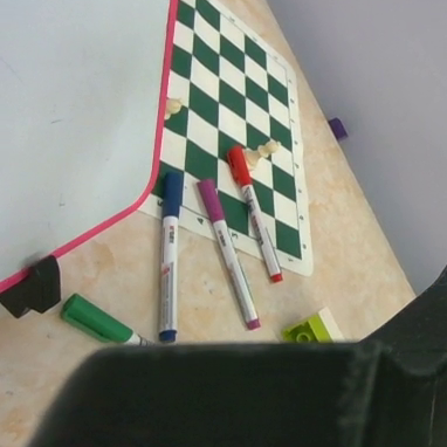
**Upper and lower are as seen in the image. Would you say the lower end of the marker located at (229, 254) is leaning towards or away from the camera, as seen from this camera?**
Towards.

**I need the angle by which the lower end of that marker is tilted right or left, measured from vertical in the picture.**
Right by 19 degrees.

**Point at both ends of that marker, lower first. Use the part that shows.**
(255, 328) and (203, 179)

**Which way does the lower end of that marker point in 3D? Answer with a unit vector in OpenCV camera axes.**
(0.29, 0.92, -0.24)

